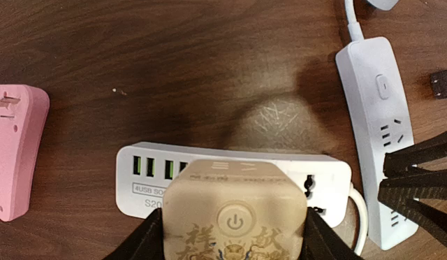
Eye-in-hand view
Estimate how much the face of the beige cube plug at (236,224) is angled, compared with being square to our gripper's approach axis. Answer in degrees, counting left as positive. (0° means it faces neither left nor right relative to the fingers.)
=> -1
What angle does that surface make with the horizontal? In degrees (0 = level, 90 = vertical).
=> 2°.
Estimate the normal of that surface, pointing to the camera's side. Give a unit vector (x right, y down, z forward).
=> [-0.01, 0.01, -1.00]
